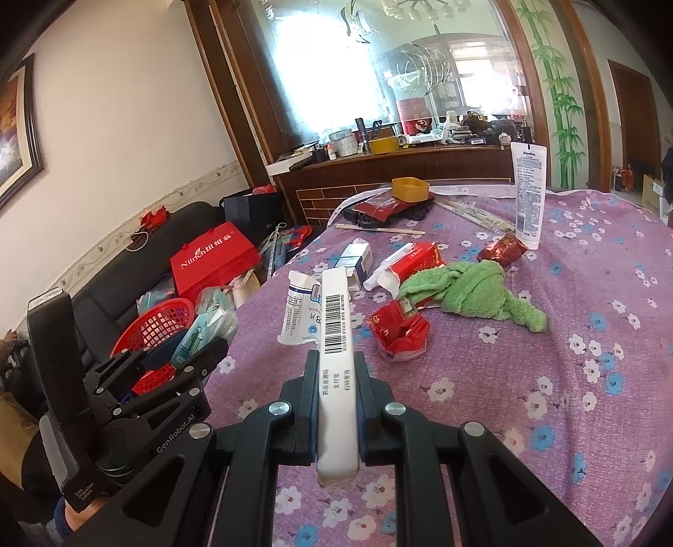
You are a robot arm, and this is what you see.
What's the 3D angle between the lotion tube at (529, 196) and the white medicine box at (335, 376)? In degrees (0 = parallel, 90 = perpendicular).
75 deg

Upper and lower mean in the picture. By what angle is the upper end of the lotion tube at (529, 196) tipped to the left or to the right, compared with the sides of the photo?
1 deg to the left

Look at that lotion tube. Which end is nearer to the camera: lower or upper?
the upper end

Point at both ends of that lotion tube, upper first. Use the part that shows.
(526, 142) and (527, 249)

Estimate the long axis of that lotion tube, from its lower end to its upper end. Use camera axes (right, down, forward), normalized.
x=-0.21, y=-0.88, z=-0.42

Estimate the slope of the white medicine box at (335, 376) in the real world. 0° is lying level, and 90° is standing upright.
8 deg

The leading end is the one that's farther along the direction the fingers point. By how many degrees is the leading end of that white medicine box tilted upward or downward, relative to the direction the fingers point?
29 deg upward

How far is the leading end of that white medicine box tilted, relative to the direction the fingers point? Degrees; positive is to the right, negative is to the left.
-1

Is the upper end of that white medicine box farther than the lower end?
yes

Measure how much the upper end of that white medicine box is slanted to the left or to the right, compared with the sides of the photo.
1 deg to the left

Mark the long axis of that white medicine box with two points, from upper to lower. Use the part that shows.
(333, 266) and (338, 485)

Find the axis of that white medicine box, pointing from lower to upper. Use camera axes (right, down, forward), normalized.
x=-0.02, y=-0.64, z=0.77

